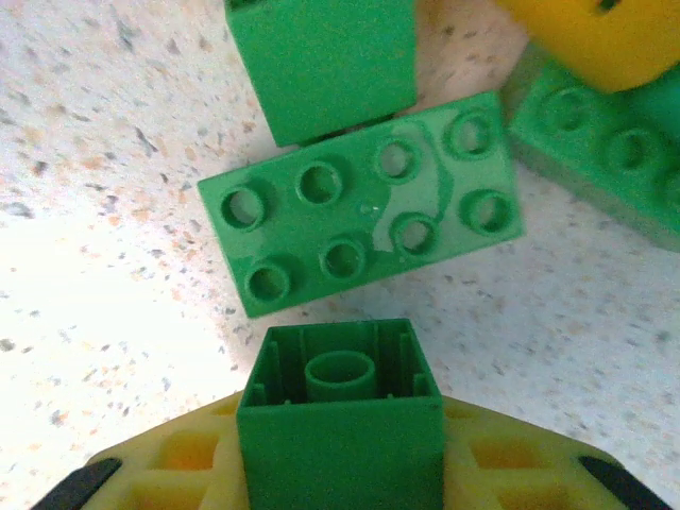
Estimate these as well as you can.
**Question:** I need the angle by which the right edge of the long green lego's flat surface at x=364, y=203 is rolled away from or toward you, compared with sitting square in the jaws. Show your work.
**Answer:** Normal (right, down, forward): (0.05, 0.20, -0.98)
Line between the fingertips: (1.00, -0.01, -0.01)
Result: 4° away

